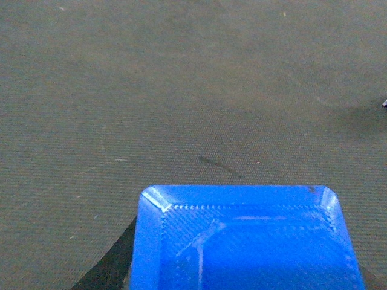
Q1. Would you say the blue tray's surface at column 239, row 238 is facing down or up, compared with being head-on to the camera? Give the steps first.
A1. Normal (right, down, forward): [0.00, -0.57, -0.82]
Result: up

